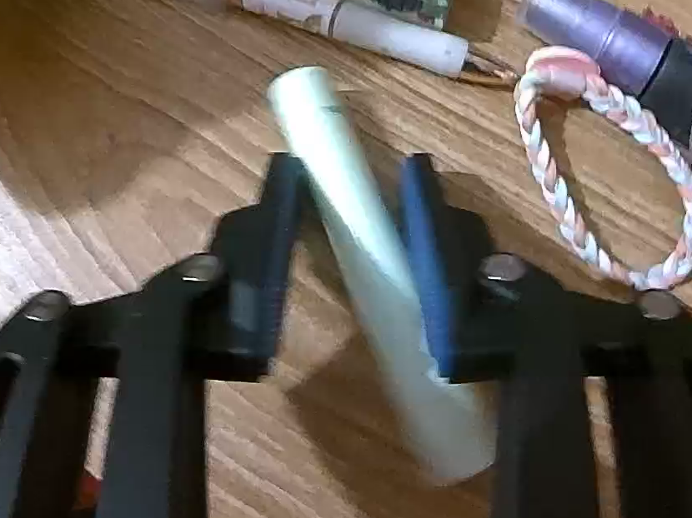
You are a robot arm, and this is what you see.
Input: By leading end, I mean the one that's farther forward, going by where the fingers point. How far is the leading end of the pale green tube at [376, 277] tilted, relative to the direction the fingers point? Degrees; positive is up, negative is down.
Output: 41
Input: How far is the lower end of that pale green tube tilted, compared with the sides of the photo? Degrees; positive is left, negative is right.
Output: -22
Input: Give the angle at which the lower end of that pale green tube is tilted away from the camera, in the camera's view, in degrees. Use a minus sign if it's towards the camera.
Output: -8
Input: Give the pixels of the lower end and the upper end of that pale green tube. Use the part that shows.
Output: [464, 479] and [294, 68]
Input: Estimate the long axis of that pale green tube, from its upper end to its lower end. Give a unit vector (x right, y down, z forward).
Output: (0.35, 0.92, -0.17)
